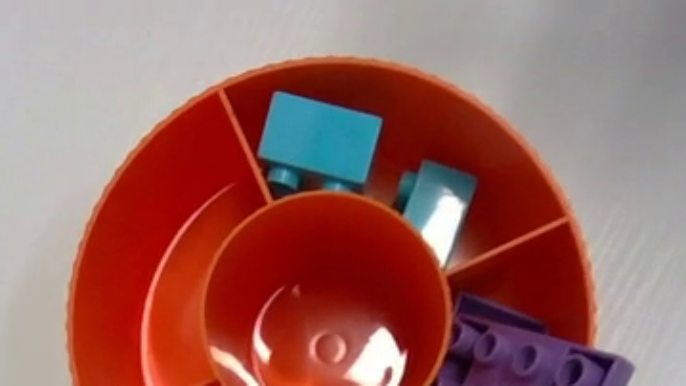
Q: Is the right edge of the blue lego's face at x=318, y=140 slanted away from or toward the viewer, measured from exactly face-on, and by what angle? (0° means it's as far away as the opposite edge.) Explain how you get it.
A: Normal (right, down, forward): x=0.00, y=-0.25, z=-0.97
Result: 2° toward
